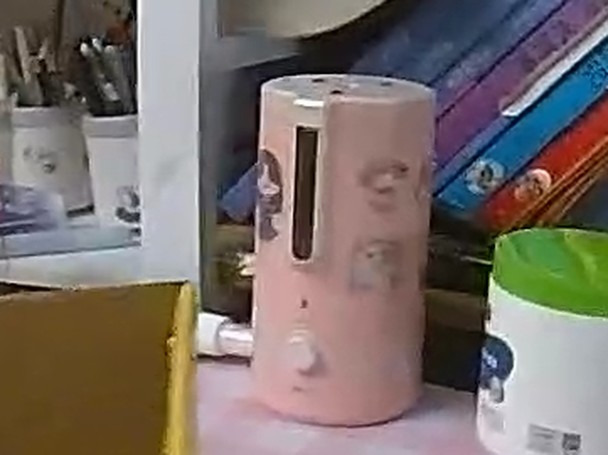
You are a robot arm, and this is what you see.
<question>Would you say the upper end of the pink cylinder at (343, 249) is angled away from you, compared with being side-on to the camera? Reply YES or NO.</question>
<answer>NO</answer>
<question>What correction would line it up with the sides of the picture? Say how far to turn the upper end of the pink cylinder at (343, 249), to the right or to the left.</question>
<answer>Turn it 1 degree to the left.</answer>
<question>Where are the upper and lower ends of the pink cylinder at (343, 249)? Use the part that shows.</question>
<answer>(345, 75) and (341, 425)</answer>
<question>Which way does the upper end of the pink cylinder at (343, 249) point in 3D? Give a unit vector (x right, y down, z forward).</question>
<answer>x=0.00, y=-0.97, z=-0.26</answer>
